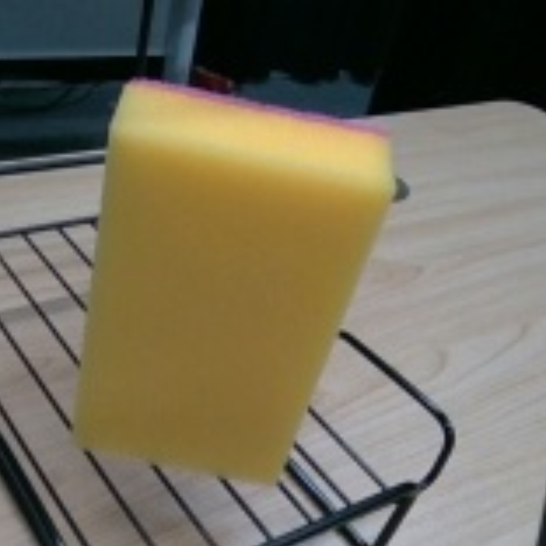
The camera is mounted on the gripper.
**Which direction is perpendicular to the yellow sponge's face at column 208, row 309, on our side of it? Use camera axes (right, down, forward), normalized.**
(0.01, 0.51, -0.86)

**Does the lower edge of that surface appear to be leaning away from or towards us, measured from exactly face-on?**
away

